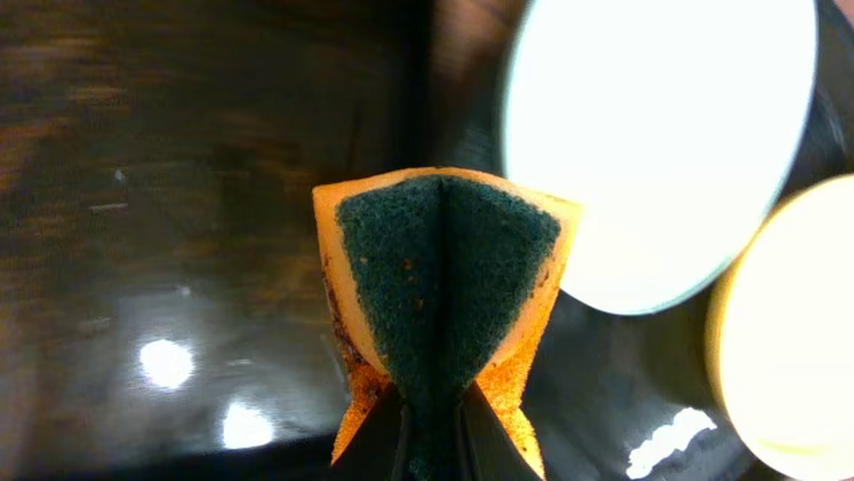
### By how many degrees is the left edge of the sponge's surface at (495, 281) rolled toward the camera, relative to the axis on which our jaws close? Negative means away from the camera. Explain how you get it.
Normal (right, down, forward): x=0.05, y=-0.23, z=-0.97
Line between the fingertips: x=1.00, y=0.01, z=-0.01
Result: 3

